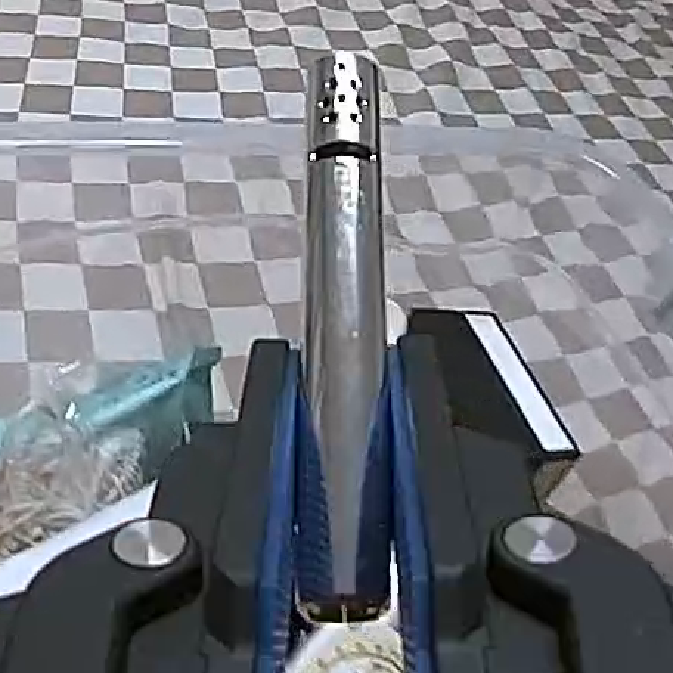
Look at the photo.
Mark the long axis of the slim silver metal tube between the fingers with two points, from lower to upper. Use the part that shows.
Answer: x=342, y=598 and x=346, y=55
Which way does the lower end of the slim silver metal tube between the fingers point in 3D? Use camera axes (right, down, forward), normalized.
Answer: (-0.01, 0.96, -0.28)
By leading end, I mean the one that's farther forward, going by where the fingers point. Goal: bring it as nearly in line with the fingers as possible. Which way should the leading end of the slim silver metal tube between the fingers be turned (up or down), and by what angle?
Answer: Turn it down by 46 deg
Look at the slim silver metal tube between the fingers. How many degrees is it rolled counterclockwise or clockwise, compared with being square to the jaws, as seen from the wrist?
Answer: Clockwise by 1 deg
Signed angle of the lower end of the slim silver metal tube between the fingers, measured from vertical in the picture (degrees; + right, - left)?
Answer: 0
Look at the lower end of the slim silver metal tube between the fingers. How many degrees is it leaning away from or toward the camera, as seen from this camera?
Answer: Toward the camera by 18 deg
